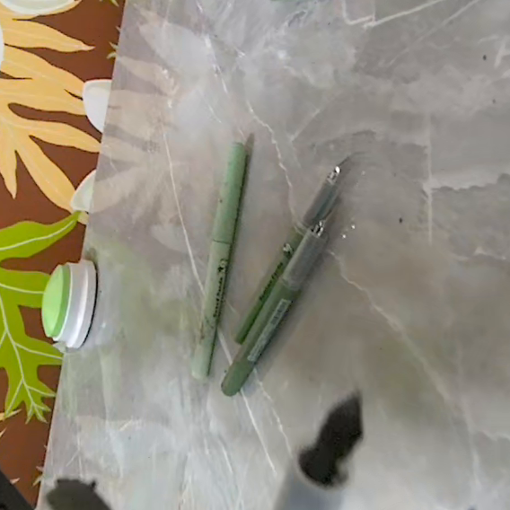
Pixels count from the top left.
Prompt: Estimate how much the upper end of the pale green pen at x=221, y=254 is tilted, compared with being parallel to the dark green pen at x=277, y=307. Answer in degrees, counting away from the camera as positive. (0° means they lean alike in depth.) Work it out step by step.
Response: Ends: upper x=241, y=133; lower x=200, y=379
Axis, lower to upper (right, down, forward): x=0.17, y=-0.98, z=-0.05
Other ends: upper x=326, y=222; lower x=226, y=395
Other axis, lower to upper: x=0.43, y=-0.76, z=-0.49
Result: 27

